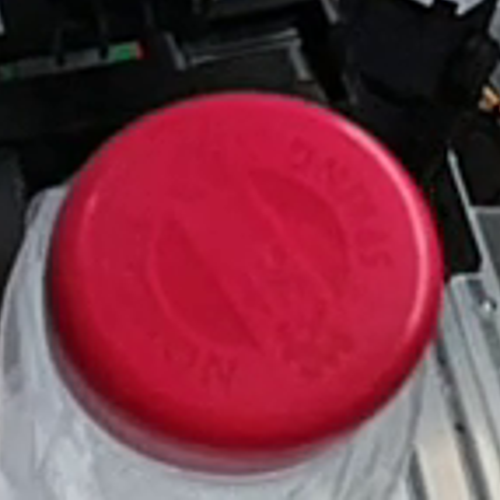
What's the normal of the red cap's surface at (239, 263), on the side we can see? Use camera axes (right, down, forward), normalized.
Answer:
(0.05, -0.21, -0.98)
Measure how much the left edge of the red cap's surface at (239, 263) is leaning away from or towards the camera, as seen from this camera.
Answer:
3 degrees towards
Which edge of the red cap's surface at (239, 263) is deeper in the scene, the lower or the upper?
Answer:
Upper
